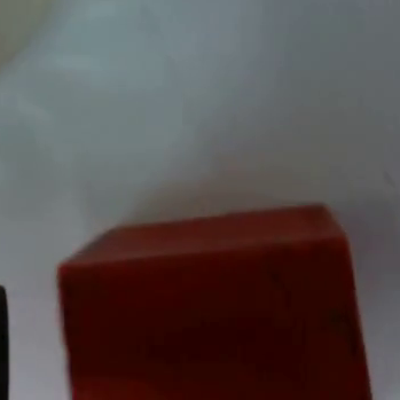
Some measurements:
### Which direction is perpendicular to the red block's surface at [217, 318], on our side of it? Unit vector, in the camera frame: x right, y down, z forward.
[-0.07, -0.02, -1.00]

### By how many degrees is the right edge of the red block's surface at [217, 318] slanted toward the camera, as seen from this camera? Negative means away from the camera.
3

